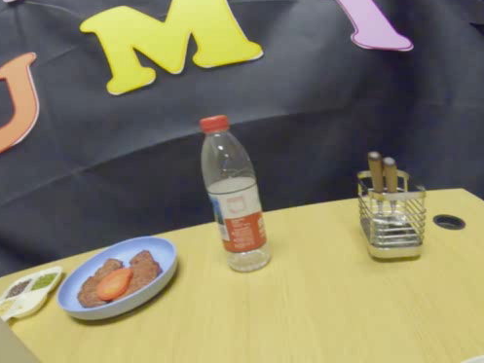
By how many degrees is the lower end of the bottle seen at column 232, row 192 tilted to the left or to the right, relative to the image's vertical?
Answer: right by 15°
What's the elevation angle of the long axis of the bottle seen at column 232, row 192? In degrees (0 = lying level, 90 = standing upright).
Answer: 83°
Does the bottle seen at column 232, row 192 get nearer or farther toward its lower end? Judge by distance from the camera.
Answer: farther
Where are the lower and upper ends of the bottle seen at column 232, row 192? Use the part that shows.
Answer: column 251, row 270 and column 210, row 116
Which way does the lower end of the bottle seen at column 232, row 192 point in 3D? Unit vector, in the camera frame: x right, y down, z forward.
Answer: (0.20, 0.97, 0.15)
